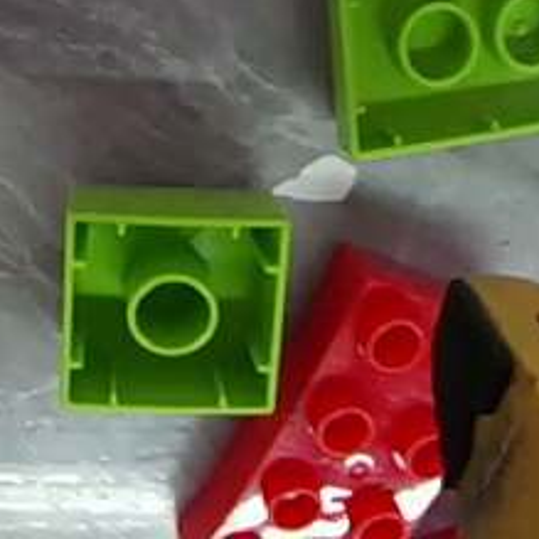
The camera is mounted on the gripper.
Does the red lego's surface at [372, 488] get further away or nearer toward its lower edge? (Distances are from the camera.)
further away
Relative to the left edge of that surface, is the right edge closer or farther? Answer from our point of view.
farther
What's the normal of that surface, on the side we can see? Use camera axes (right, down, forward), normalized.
(0.16, 0.33, -0.93)
